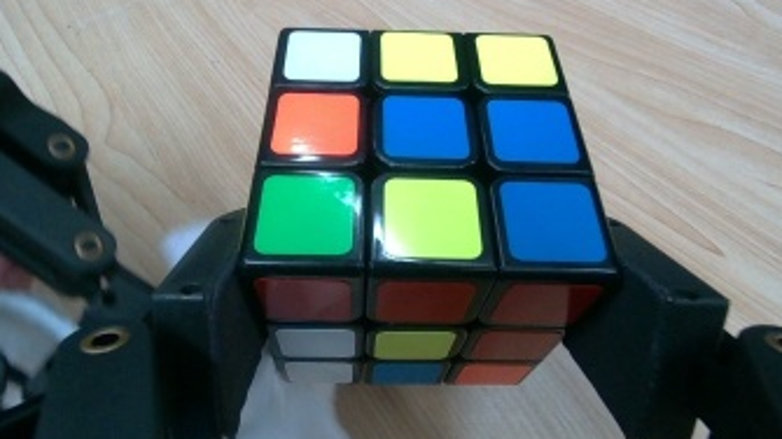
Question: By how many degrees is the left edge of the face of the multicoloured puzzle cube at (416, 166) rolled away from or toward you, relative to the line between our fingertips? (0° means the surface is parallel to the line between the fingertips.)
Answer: toward by 1 deg

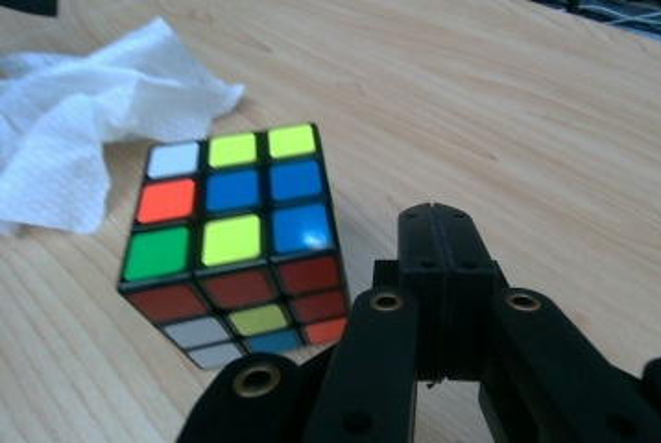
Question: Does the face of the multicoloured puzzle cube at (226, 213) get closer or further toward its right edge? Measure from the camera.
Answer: closer

